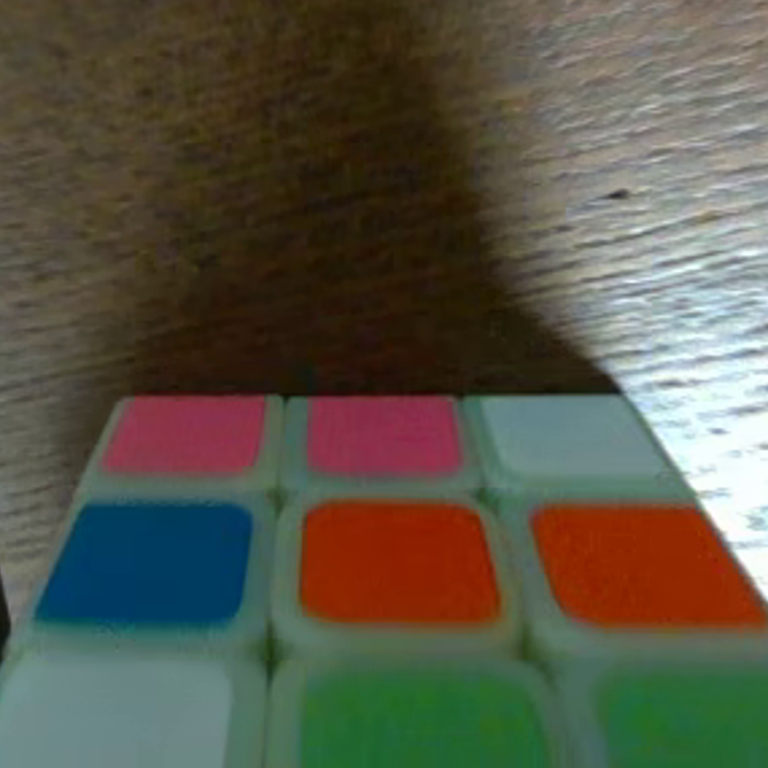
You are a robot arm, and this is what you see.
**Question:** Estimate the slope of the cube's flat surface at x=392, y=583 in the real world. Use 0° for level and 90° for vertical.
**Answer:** 85 deg

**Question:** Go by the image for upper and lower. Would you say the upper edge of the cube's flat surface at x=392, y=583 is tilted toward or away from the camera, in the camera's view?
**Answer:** away

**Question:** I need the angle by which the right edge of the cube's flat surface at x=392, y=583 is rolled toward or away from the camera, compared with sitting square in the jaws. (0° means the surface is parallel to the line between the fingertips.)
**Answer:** away by 1 deg

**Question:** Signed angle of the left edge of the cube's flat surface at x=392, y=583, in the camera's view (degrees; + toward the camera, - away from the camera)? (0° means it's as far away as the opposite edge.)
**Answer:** 6

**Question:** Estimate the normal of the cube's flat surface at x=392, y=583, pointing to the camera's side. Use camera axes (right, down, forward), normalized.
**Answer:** x=0.06, y=-0.84, z=-0.55

